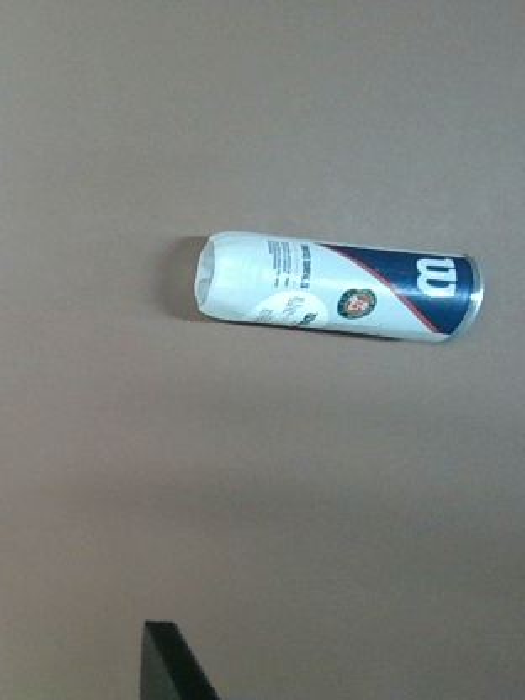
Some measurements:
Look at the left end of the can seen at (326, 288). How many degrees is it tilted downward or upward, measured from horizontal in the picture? Upward by 6°
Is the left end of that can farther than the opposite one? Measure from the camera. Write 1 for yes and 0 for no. 0
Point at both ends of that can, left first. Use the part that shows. (196, 274) and (480, 304)
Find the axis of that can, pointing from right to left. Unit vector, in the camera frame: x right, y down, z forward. x=-0.94, y=-0.12, z=-0.32
